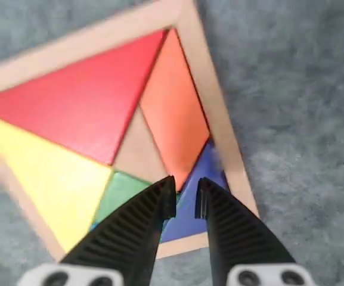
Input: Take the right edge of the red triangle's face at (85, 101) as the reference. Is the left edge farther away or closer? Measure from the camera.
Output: farther away
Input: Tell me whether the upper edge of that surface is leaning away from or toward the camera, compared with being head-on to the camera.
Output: toward the camera
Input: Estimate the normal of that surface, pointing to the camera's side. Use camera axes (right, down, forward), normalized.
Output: x=-0.11, y=0.36, z=-0.93
